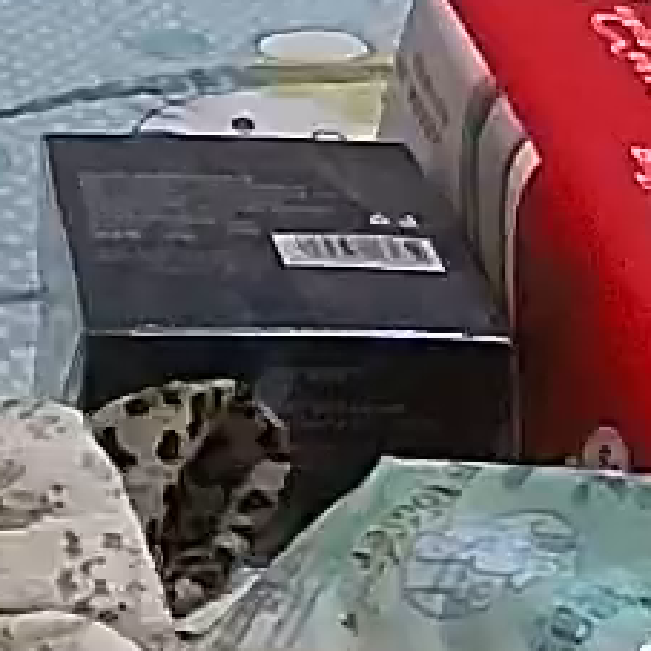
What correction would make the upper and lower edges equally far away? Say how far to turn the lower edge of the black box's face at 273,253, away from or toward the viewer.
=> turn it away from the viewer by 59 degrees
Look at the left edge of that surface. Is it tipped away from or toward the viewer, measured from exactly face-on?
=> toward
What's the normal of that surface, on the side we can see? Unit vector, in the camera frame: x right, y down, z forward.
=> (0.15, -0.82, -0.55)
